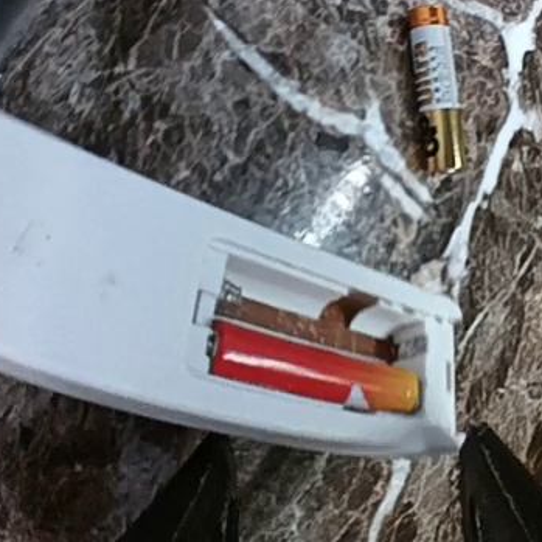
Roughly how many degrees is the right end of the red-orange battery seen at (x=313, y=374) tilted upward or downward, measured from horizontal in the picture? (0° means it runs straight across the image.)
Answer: 14° downward
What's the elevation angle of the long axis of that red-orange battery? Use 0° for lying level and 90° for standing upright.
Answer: 2°
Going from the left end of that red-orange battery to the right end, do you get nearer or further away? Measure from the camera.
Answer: further away
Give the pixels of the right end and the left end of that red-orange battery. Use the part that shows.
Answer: (x=420, y=399) and (x=207, y=344)
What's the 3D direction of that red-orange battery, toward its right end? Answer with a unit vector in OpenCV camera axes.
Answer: x=0.87, y=0.32, z=0.37
